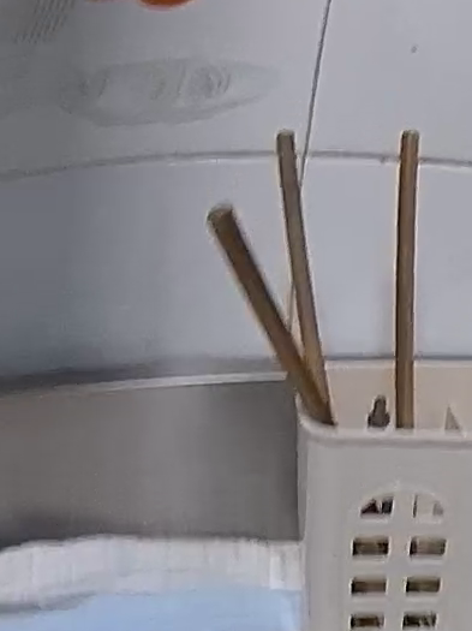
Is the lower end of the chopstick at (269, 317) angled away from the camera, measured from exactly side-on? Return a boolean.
true
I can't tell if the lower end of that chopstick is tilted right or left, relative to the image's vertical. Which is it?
right
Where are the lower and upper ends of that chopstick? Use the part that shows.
(328, 426) and (214, 207)
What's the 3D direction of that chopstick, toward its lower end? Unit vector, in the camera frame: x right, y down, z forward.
(0.43, 0.73, 0.53)
